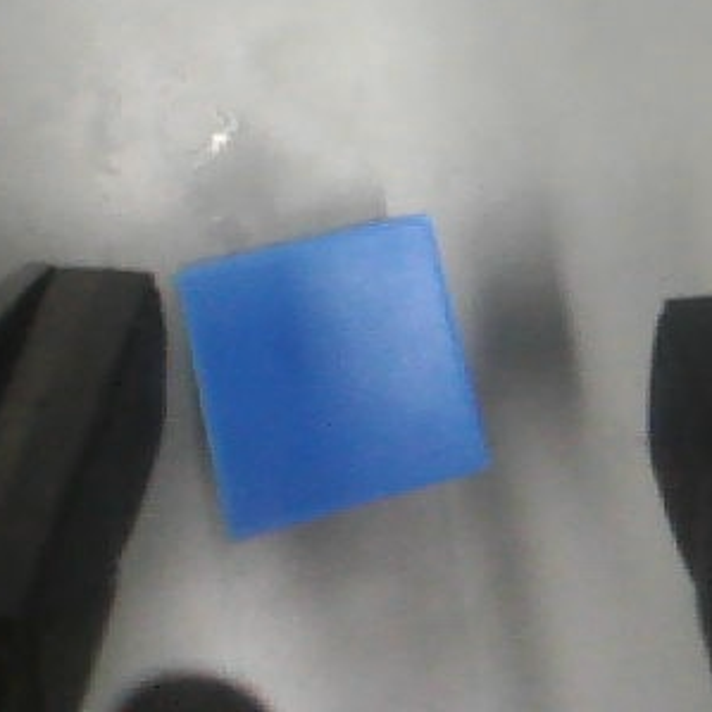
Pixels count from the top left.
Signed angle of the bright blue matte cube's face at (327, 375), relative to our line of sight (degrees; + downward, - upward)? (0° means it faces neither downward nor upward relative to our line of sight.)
6
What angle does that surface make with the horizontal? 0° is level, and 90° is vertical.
1 degree.
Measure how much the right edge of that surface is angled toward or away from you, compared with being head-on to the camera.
Away by 5 degrees.
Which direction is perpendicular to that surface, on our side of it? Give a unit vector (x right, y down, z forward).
[0.12, 0.10, -0.99]
